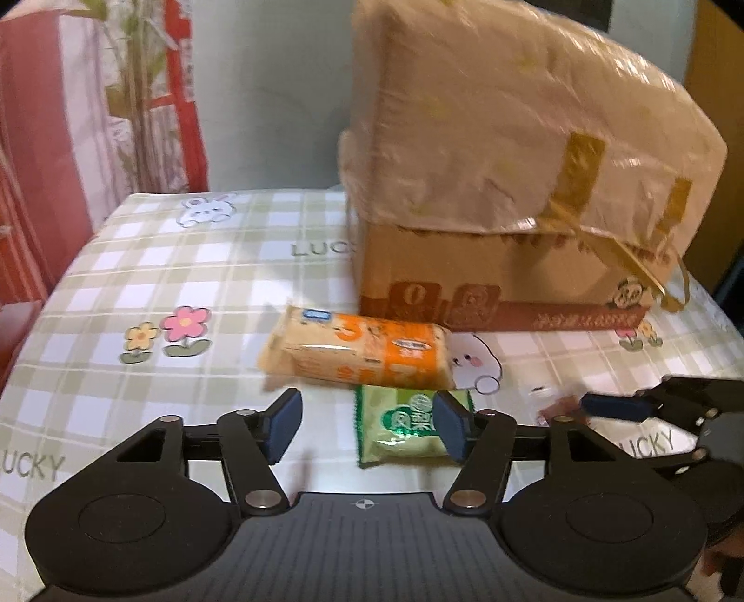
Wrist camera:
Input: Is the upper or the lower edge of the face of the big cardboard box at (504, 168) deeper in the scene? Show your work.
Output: Normal (right, down, forward): x=0.06, y=0.69, z=-0.72
Result: Lower
